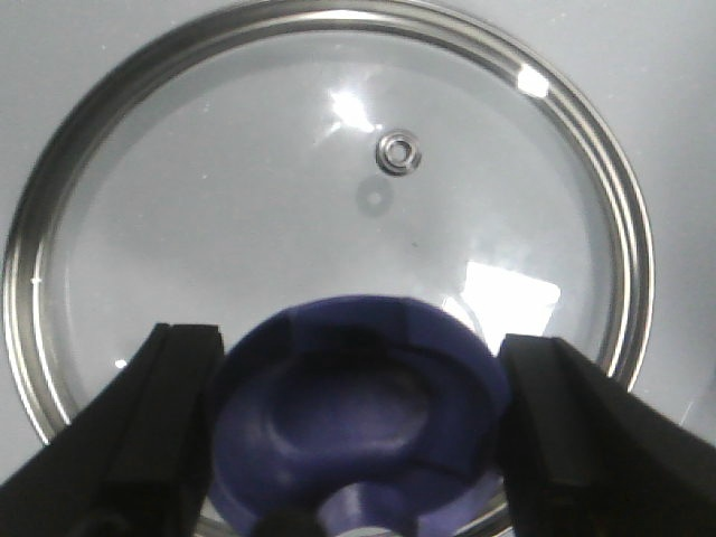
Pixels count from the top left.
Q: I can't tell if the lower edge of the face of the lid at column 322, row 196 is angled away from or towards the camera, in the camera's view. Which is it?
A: away from the camera
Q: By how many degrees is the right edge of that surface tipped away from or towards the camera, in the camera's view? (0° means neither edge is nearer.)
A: 0°
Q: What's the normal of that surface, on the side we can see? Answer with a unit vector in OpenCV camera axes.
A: [0.06, 0.33, -0.94]
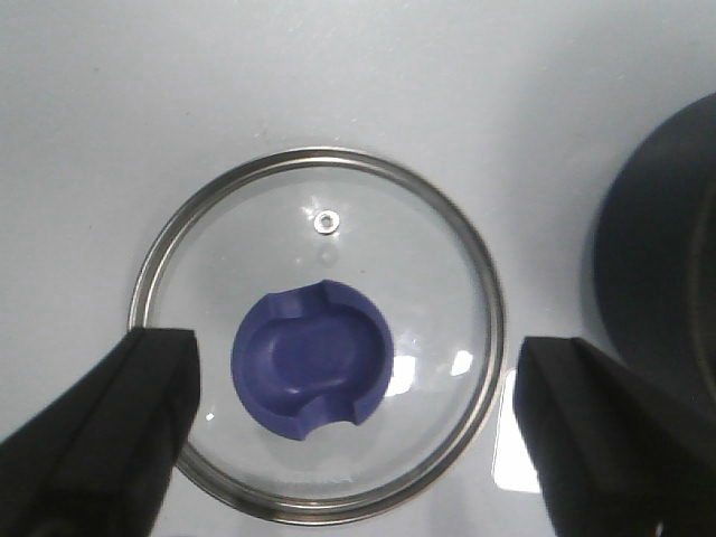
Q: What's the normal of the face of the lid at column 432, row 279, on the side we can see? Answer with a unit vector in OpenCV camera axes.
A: [0.02, 0.07, -1.00]
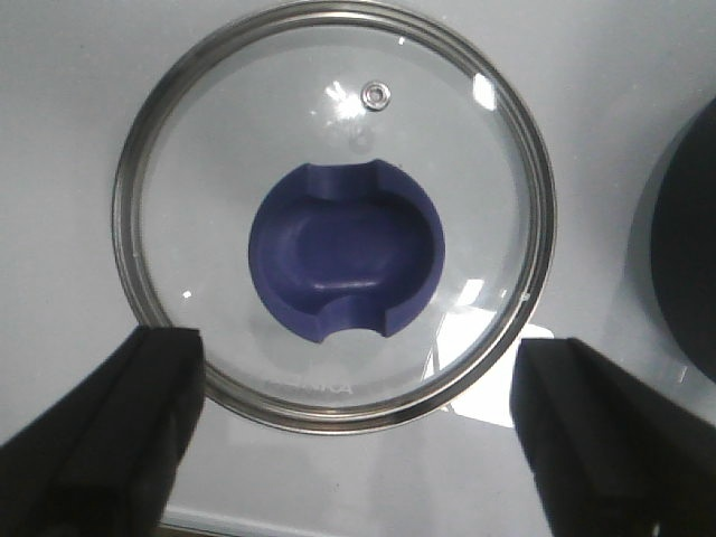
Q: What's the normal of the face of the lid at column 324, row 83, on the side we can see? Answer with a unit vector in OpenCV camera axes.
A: [0.07, 0.22, -0.97]
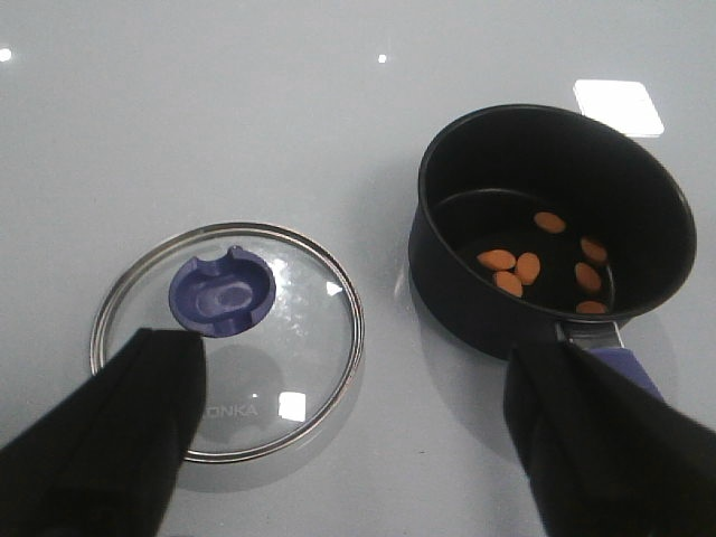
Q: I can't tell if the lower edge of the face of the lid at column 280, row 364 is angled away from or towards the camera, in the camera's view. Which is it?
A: towards the camera
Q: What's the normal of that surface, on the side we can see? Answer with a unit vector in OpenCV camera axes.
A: [0.08, -0.53, -0.85]
